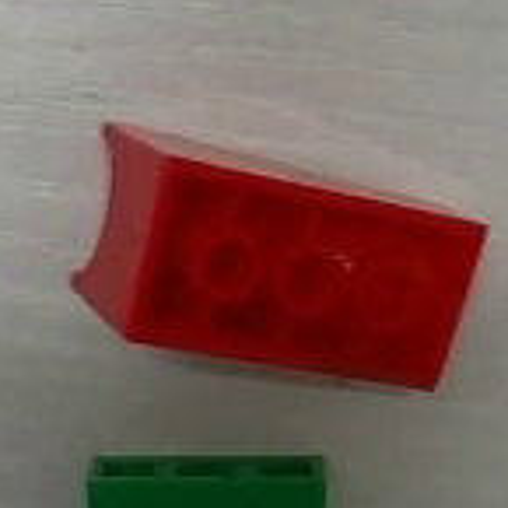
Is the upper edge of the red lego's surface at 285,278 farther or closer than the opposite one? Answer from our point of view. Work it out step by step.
Normal (right, down, forward): x=0.34, y=0.20, z=-0.92
Result: closer

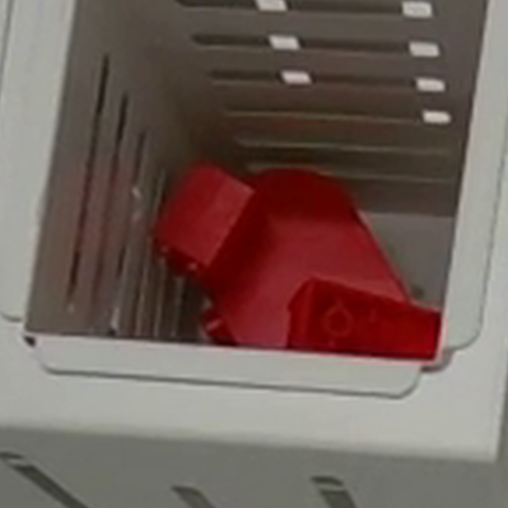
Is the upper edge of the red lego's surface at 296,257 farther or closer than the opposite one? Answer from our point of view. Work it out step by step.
Normal (right, down, forward): x=-0.18, y=-0.39, z=-0.91
Result: farther

